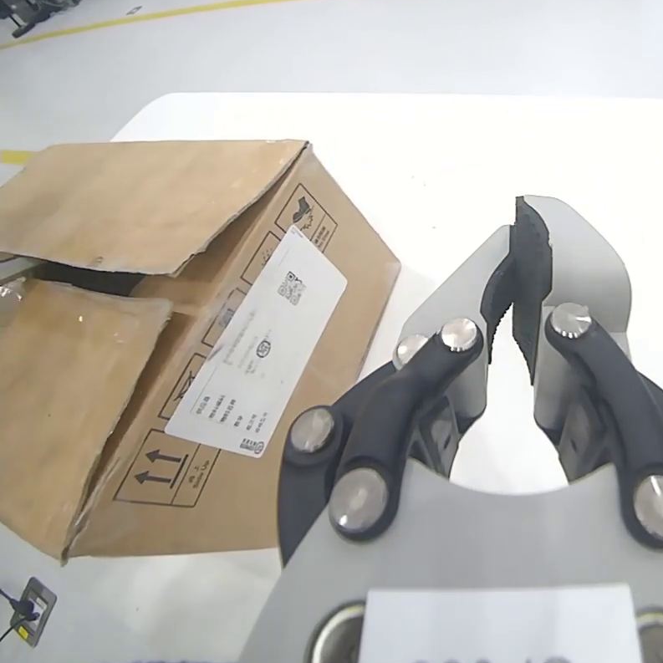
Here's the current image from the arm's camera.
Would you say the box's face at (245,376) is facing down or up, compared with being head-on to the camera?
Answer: Down.
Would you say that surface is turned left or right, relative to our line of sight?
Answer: Right.
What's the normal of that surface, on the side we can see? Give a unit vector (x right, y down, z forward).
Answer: [0.77, 0.19, -0.61]
